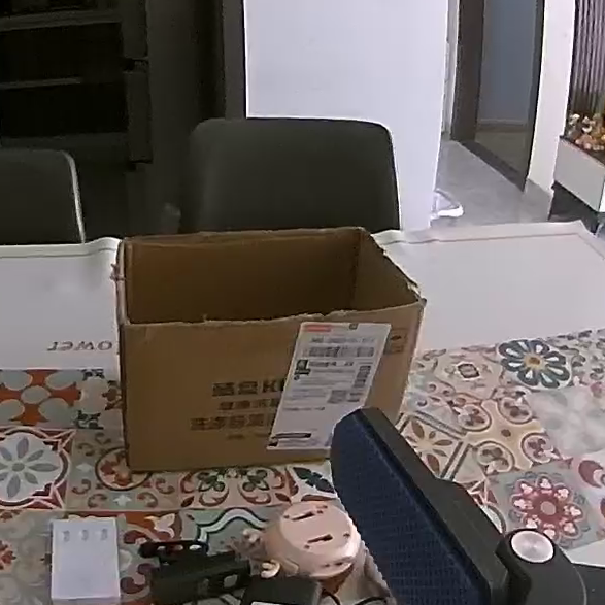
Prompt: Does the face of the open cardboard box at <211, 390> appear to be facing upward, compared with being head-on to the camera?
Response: no

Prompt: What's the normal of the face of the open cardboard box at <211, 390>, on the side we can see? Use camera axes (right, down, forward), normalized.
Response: [0.23, 0.51, -0.83]

